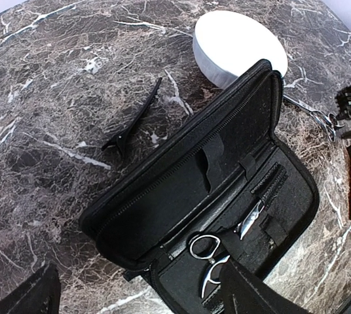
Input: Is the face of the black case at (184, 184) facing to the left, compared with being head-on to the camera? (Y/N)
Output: N
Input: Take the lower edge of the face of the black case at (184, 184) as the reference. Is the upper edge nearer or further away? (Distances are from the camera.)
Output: nearer
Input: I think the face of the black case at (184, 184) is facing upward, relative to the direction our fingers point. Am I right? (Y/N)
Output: N
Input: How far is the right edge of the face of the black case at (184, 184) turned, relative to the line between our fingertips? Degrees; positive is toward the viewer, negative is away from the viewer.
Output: -33
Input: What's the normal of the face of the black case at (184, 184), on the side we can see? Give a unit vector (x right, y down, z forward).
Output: (0.65, 0.47, -0.60)
